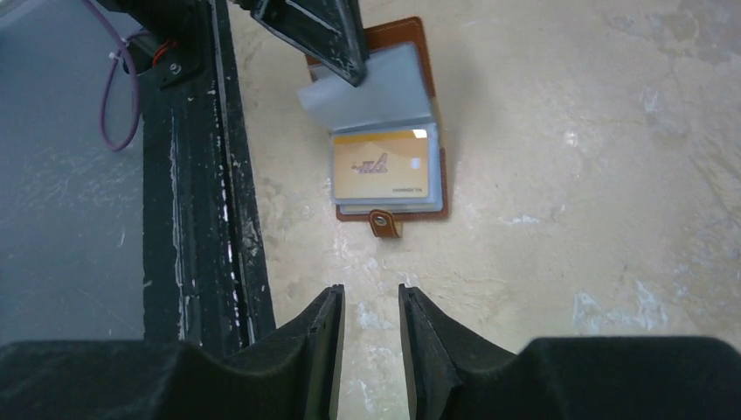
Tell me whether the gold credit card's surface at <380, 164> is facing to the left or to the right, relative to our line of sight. to the left
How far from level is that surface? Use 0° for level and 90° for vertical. 18 degrees
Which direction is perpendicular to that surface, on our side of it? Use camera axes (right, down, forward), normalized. (-0.37, 0.00, -0.93)
